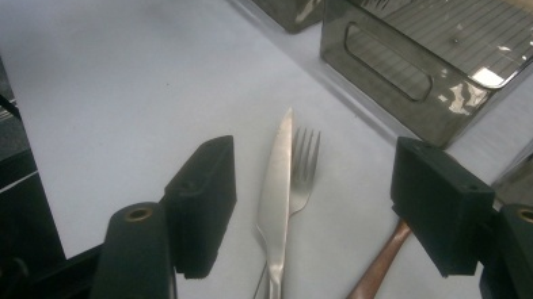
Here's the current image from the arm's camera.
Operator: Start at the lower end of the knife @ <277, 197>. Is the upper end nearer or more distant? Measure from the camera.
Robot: more distant
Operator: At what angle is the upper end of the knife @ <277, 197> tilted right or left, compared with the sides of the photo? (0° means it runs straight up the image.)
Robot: 5 degrees right
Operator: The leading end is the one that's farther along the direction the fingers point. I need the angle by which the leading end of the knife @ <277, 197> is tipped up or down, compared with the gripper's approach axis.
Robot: 43 degrees up
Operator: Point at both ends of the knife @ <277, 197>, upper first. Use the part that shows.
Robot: <284, 108> and <268, 298>
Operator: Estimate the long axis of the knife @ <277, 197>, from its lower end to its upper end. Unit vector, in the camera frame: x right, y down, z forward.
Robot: x=0.10, y=-0.89, z=0.44
